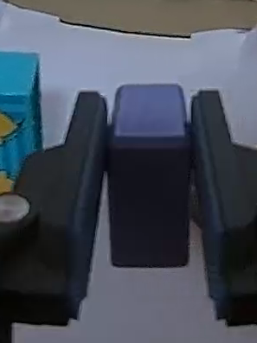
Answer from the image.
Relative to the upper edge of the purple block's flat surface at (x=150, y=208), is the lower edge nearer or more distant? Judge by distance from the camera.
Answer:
More distant.
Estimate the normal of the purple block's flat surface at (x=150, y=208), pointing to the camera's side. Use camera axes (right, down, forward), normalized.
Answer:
(-0.02, 0.64, -0.76)
